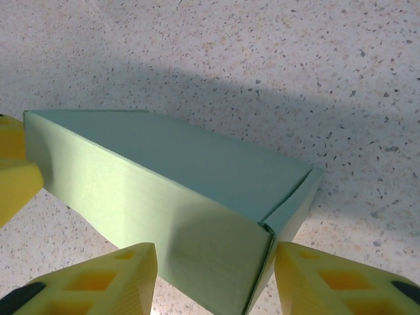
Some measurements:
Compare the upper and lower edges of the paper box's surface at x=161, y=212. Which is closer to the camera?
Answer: Upper.
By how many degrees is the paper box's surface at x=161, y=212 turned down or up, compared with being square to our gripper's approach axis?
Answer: 18° up.
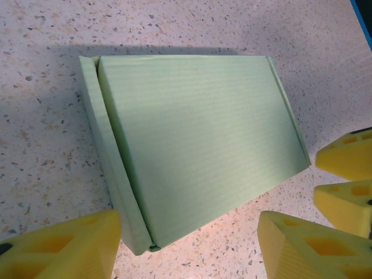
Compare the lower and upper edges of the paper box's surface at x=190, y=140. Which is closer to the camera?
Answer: Lower.
